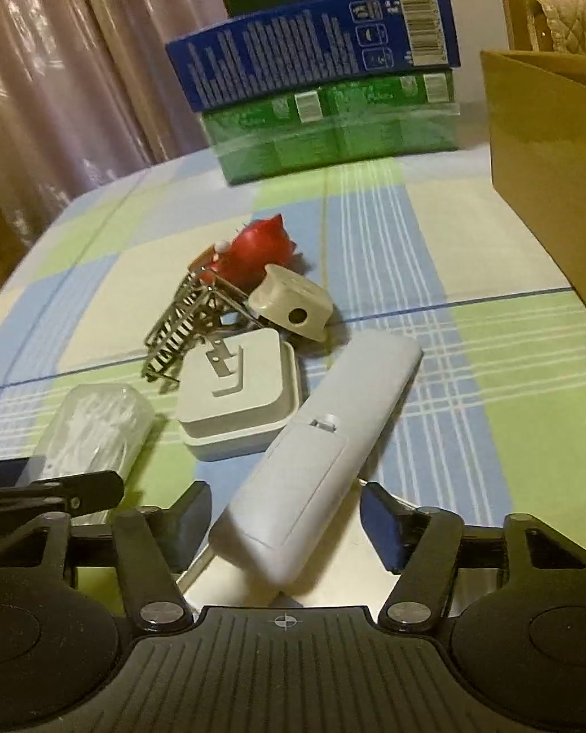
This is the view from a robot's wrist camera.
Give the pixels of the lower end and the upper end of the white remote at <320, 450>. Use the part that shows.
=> <238, 569> and <398, 329>
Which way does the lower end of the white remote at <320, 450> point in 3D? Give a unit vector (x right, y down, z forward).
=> x=-0.50, y=0.59, z=-0.63
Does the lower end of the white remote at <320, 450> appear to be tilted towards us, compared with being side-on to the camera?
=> Yes.
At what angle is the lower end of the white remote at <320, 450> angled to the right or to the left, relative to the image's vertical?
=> 34° left.
